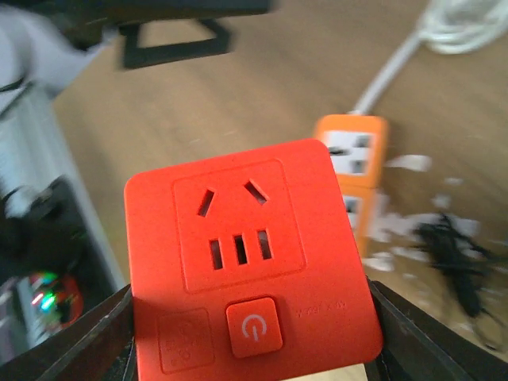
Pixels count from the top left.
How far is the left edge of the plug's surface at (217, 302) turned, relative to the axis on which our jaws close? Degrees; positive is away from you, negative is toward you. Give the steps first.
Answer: Normal (right, down, forward): (-0.06, -0.29, -0.96)
Line between the fingertips: (1.00, -0.01, -0.01)
Result: 2
